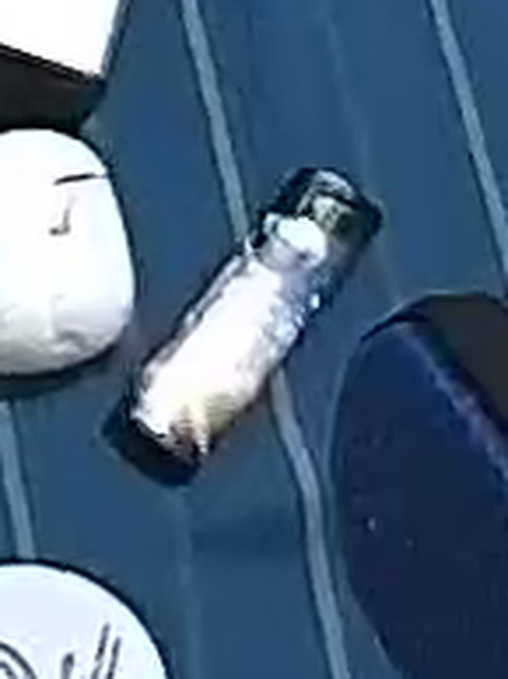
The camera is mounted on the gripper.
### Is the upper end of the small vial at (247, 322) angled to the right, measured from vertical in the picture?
Yes

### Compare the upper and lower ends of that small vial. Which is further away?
Upper

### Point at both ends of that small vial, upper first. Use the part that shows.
(342, 176) and (149, 466)

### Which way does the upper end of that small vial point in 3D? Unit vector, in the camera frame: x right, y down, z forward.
(0.51, -0.77, 0.39)

